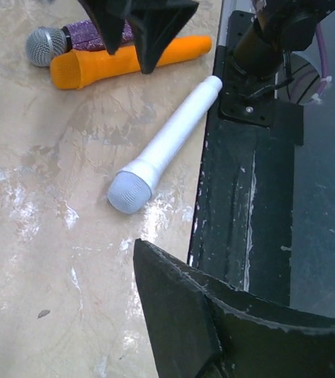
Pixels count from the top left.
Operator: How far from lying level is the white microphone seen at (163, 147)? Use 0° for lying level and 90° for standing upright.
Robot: 7°
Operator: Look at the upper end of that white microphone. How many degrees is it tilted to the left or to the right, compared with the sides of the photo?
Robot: right by 37°
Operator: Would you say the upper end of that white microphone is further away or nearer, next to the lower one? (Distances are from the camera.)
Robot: further away
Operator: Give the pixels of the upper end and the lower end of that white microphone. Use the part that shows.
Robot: (216, 77) and (116, 209)
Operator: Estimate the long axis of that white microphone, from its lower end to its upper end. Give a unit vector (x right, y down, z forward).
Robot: (0.45, -0.68, 0.58)
